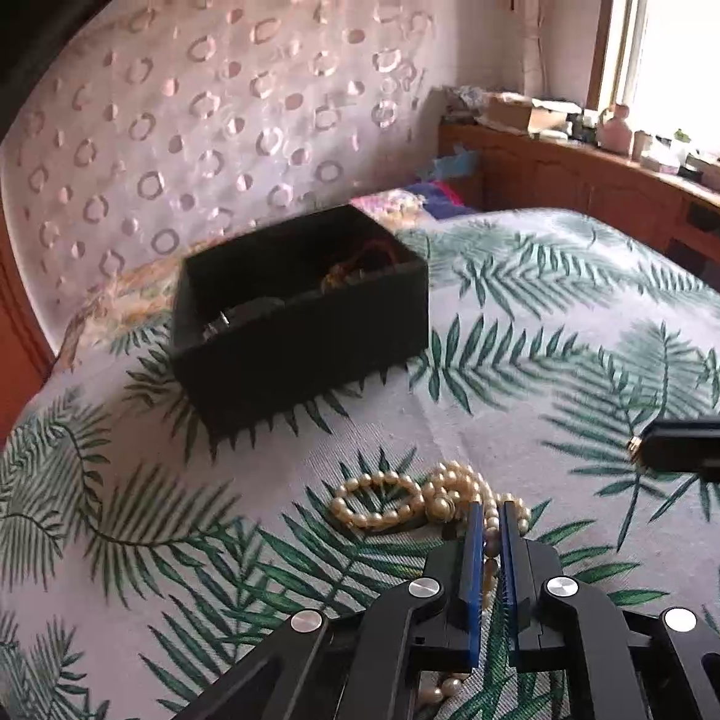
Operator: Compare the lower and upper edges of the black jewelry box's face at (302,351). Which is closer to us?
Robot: Upper.
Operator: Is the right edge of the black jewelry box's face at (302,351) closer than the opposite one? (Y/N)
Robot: N
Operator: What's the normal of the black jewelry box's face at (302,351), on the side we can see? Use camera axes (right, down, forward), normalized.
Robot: x=0.36, y=0.57, z=-0.74
